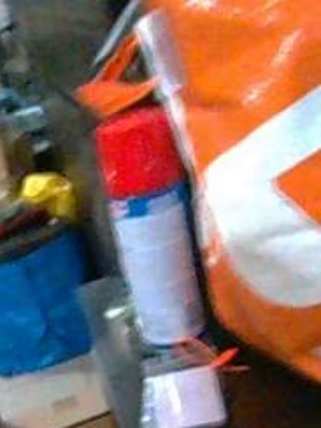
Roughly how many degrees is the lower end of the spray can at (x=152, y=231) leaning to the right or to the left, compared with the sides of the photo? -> Right by 10°.
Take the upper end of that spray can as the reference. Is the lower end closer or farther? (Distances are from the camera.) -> Farther.
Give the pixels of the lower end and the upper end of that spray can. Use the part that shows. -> (x=172, y=344) and (x=130, y=111)
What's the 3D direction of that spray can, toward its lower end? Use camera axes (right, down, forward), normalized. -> (0.17, 0.92, 0.36)
